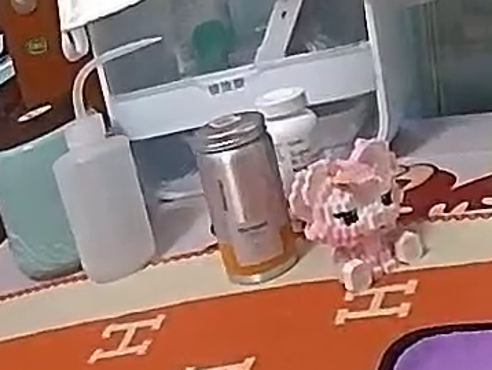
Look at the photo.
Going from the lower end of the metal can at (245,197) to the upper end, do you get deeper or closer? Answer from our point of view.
closer

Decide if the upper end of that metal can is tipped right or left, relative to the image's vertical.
left

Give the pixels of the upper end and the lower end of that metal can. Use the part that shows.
(223,116) and (268,280)

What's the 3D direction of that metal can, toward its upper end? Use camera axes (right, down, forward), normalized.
(-0.27, -0.93, -0.25)

